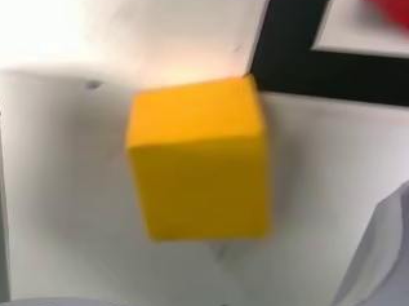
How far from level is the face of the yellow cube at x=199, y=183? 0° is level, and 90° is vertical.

4 degrees.

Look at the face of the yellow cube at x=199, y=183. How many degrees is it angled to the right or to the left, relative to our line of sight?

To the right by 2 degrees.

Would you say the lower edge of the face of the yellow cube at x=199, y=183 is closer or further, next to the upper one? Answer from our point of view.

Further.

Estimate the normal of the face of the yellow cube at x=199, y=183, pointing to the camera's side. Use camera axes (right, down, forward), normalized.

[0.04, 0.58, -0.82]

